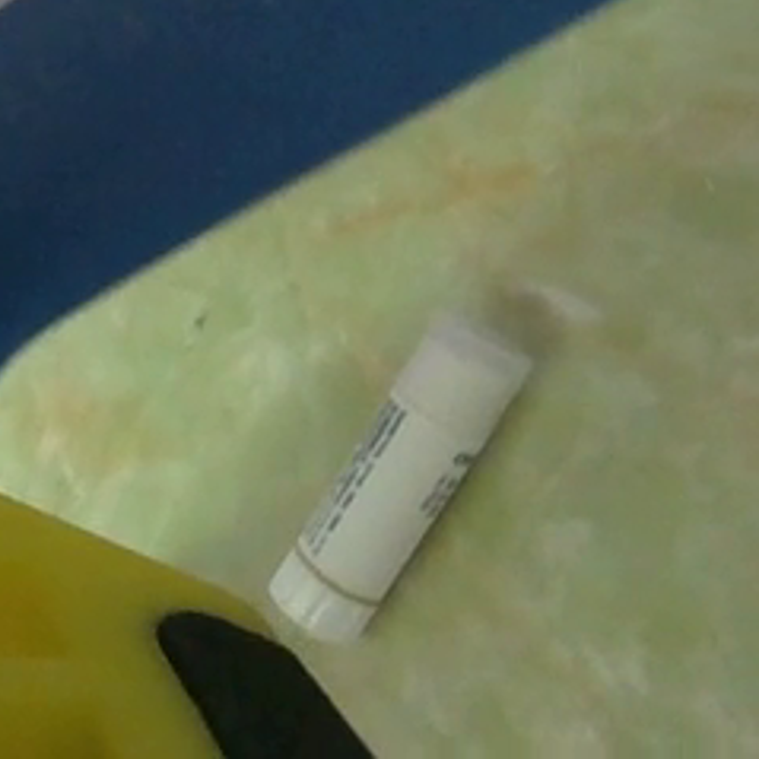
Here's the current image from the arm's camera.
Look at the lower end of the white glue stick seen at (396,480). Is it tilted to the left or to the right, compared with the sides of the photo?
left
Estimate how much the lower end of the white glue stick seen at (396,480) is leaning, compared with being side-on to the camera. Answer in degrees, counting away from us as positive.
16
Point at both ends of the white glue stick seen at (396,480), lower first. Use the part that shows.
(300,628) and (492,333)
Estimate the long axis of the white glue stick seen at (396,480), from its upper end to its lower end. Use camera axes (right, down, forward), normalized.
(-0.52, 0.83, 0.22)
